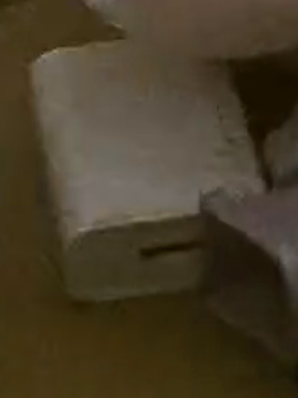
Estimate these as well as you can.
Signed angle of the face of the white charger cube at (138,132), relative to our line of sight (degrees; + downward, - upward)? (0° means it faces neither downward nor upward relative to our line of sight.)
-40
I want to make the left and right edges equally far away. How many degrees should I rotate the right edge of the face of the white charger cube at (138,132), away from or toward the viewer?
0°
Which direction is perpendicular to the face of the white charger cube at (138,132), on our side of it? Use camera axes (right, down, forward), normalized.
x=0.01, y=-0.61, z=-0.80
